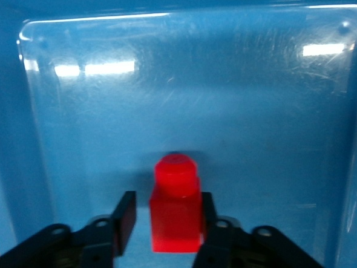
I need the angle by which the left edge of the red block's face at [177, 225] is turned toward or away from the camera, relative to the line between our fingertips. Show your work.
Normal (right, down, forward): x=-0.10, y=0.21, z=-0.97
Line between the fingertips: x=1.00, y=-0.02, z=-0.02
Result: 5° away.
